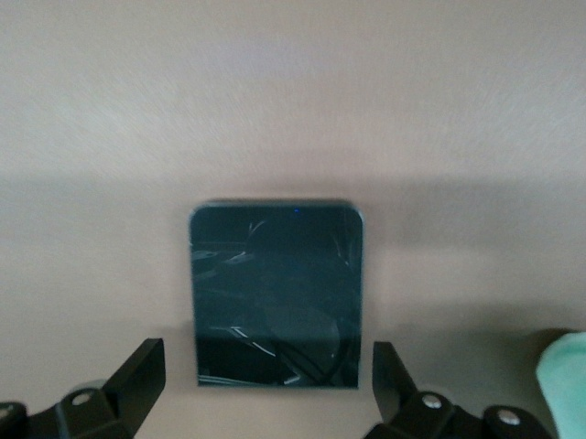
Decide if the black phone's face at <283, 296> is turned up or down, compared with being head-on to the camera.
Down
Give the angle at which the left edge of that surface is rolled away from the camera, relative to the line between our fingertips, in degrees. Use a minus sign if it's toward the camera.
2
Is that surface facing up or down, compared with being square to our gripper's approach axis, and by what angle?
2° down
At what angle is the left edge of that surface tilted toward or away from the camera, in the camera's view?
4° away from the camera
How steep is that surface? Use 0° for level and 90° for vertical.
0°
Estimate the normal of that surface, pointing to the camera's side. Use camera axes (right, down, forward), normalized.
x=-0.03, y=0.15, z=-0.99
